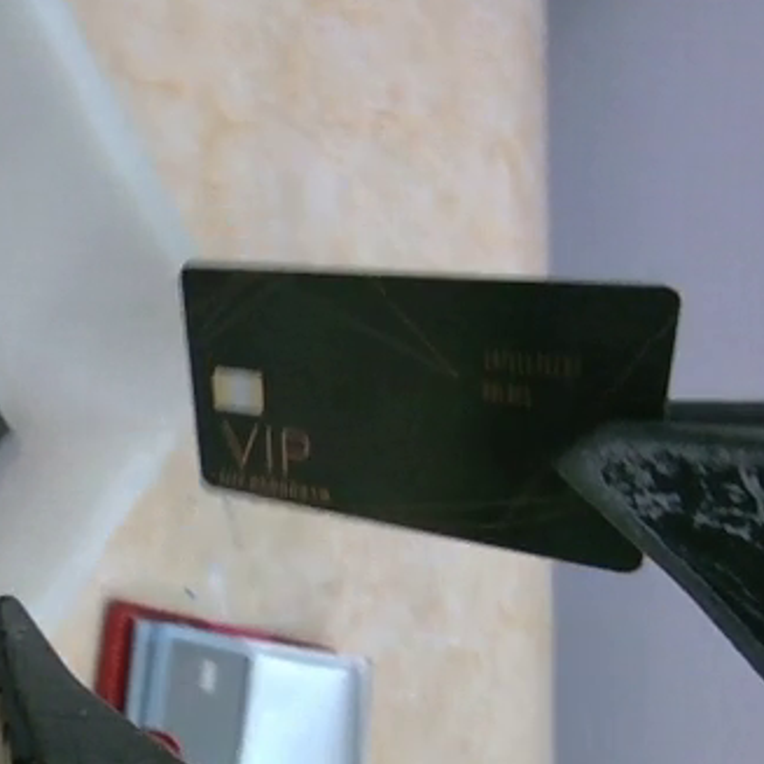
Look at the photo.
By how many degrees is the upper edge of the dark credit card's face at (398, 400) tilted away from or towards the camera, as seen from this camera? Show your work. Normal (right, down, forward): [-0.34, 0.38, -0.86]
Result: 25 deg towards
